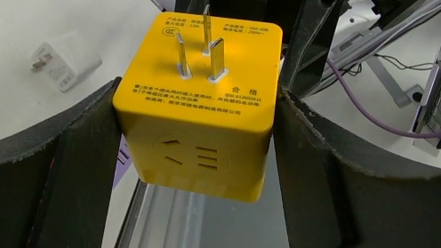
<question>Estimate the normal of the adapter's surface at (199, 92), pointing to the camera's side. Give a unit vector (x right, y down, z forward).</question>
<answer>(-0.01, -0.60, -0.80)</answer>
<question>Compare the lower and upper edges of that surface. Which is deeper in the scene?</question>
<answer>Upper</answer>
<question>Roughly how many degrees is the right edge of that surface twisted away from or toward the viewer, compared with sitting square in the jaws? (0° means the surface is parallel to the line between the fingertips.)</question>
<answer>Toward by 1 degree</answer>
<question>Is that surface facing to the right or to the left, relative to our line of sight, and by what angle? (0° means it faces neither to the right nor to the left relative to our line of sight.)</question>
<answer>Left by 4 degrees</answer>
